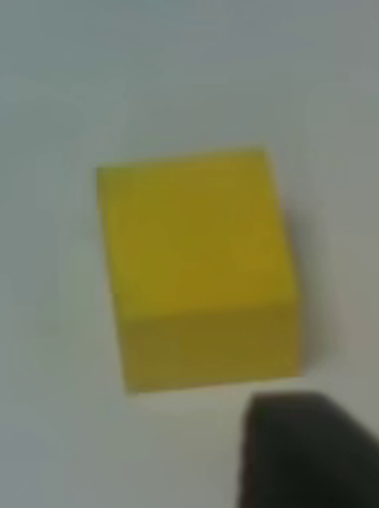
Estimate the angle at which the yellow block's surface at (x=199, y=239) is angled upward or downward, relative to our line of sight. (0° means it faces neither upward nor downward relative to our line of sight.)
up by 30 degrees
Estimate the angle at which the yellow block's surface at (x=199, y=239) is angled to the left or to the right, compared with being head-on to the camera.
left by 2 degrees
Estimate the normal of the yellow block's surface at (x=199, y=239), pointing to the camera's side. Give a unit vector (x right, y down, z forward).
(-0.03, -0.50, -0.87)
